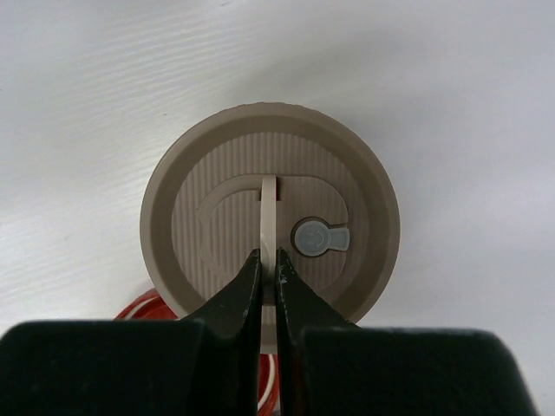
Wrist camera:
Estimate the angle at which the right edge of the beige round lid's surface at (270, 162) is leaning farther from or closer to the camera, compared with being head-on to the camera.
closer by 5 deg
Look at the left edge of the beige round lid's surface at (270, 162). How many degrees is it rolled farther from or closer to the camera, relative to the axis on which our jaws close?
farther by 5 deg
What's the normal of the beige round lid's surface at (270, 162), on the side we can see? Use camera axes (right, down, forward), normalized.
(-0.07, 0.14, -0.99)
